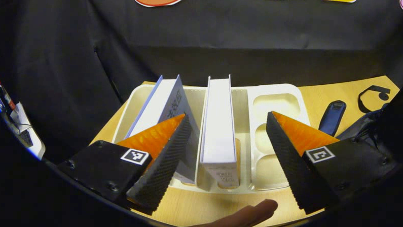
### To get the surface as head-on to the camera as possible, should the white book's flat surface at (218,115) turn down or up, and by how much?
turn it down by 41 deg

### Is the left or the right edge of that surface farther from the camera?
the left edge

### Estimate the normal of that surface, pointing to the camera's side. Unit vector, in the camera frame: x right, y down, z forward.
[-0.17, -0.66, -0.73]

